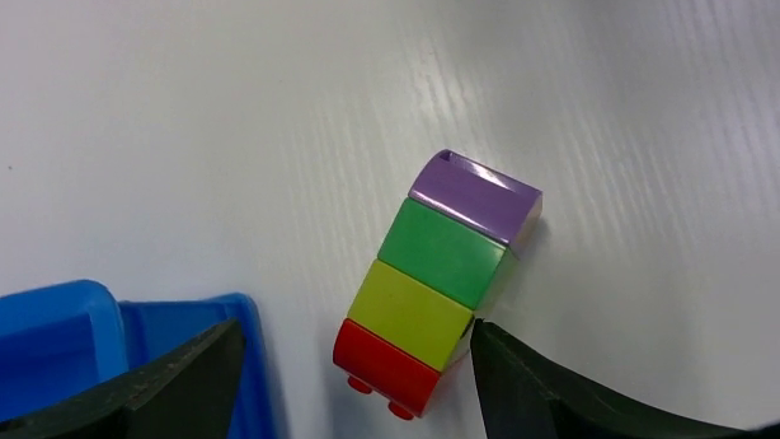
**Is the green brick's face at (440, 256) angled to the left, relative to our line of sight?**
yes

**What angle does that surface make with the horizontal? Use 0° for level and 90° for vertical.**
2 degrees

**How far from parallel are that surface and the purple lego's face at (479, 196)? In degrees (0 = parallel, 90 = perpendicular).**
21 degrees

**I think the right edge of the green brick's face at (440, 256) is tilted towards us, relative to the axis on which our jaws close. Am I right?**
yes

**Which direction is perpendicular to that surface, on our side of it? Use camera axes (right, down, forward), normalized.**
x=-0.25, y=-0.16, z=-0.95

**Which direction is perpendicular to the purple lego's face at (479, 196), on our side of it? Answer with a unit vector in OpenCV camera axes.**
x=-0.07, y=-0.47, z=-0.88

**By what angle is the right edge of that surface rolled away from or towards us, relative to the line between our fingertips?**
5 degrees towards

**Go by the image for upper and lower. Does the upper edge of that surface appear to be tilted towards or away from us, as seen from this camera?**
away

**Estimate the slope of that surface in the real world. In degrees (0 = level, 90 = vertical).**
23 degrees

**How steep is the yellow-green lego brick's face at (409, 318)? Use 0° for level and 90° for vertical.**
1 degree

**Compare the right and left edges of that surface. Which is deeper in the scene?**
left

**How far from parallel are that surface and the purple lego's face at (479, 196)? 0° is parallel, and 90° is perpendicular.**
25 degrees

